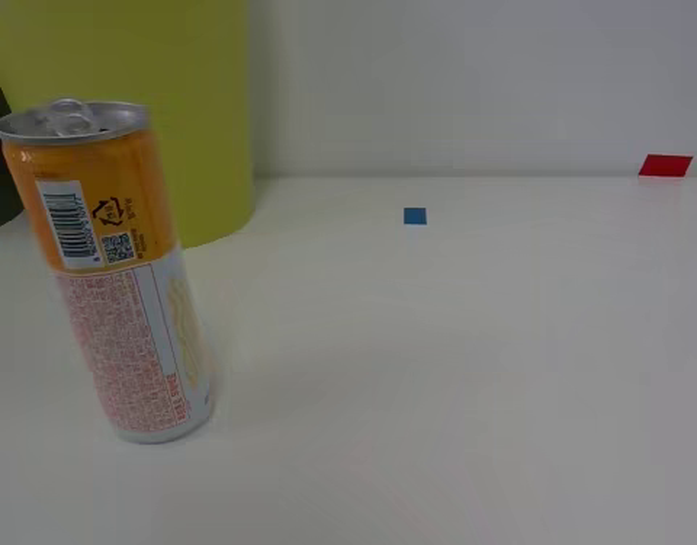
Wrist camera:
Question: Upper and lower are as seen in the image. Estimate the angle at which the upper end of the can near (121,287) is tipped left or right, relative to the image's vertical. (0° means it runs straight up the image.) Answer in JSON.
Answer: {"direction": "left", "degrees": 18}

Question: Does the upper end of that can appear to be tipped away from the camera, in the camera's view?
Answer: No

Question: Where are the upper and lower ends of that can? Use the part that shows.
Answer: (61,100) and (171,439)

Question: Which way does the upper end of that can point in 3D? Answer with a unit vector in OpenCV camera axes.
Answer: [-0.02, -0.89, -0.46]

